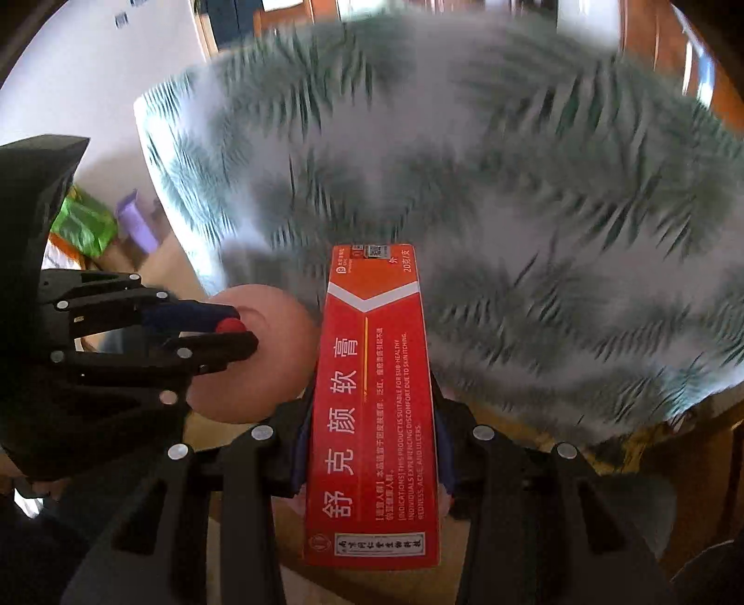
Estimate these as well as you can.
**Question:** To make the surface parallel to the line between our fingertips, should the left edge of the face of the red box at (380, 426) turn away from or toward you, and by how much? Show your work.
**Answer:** Normal (right, down, forward): x=0.01, y=-0.66, z=-0.75
Line between the fingertips: x=1.00, y=0.00, z=0.02
Result: 0°

